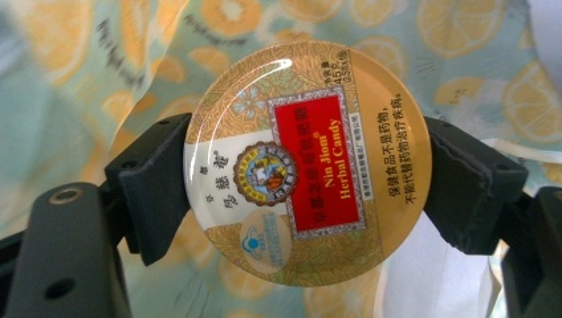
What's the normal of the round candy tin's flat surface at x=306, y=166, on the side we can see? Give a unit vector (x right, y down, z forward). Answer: [-0.01, 0.12, -0.99]
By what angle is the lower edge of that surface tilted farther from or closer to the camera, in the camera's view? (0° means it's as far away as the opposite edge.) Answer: 8 degrees farther.
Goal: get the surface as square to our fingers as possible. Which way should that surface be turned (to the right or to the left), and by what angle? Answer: Turn it 1 degree right.
